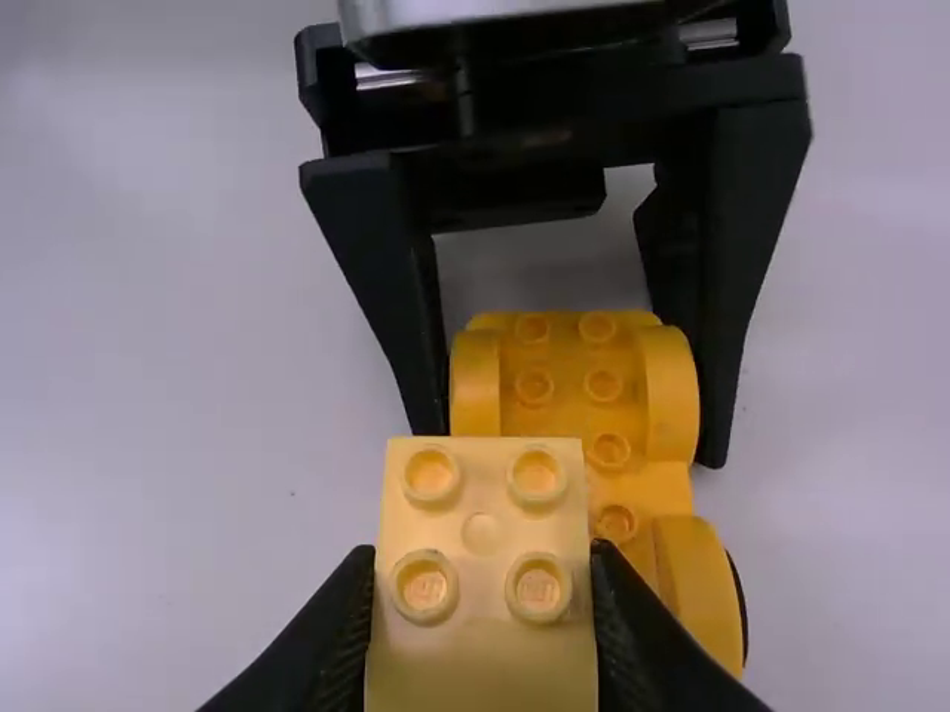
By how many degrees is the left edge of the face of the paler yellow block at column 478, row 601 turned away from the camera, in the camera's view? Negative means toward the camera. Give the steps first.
Normal (right, down, forward): (-0.07, -0.43, -0.90)
Result: 4
